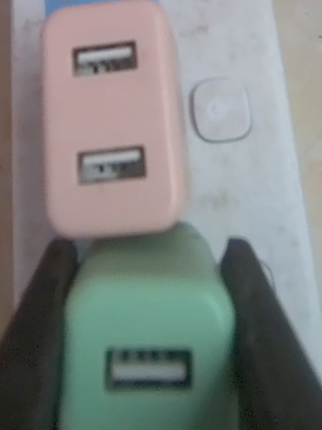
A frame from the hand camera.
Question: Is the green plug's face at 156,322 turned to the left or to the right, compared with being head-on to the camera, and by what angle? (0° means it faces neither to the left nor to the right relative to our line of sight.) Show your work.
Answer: Normal (right, down, forward): (0.01, 0.23, -0.97)
Result: 0°

